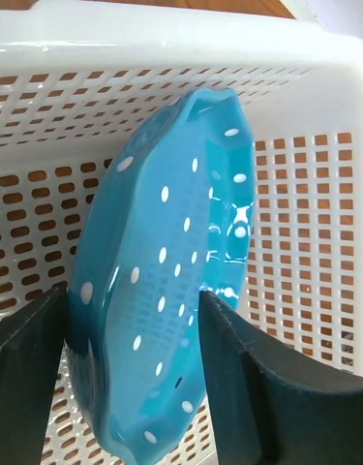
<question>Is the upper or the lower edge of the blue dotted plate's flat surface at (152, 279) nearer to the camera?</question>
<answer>Upper.</answer>
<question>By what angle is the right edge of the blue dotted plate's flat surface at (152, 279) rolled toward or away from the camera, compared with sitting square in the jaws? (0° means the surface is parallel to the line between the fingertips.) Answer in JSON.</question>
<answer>{"direction": "away", "degrees": 57}</answer>
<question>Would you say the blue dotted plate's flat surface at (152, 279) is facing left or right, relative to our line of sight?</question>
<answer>Right.</answer>
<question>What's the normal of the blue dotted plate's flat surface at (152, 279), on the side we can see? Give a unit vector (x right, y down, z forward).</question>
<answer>x=0.88, y=0.18, z=-0.43</answer>
